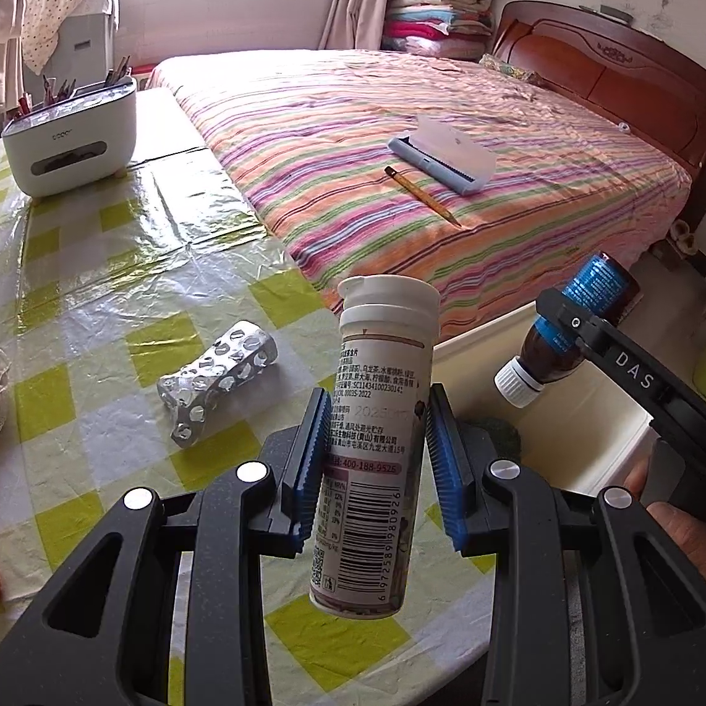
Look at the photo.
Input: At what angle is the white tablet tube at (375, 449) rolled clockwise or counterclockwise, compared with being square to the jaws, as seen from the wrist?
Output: clockwise by 9°
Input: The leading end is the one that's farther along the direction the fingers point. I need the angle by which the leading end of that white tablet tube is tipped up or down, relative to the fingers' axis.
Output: up by 54°
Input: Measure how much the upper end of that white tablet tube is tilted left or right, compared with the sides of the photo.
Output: right by 7°
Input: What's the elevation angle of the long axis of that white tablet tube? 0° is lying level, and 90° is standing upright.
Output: 25°
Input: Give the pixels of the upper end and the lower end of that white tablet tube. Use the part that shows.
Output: (397, 275) and (352, 618)
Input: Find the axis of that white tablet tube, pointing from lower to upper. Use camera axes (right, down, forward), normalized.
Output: x=0.14, y=-0.96, z=0.23
